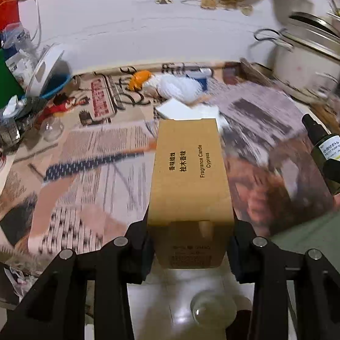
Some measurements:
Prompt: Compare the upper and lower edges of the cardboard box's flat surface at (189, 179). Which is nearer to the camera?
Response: the lower edge

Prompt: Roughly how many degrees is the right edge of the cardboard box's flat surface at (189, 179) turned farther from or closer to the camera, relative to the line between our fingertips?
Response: closer to the camera by 1°

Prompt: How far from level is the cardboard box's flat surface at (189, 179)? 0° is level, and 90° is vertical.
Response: 4°

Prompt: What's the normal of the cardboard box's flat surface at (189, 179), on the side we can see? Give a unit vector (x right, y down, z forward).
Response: x=-0.09, y=-0.63, z=-0.77

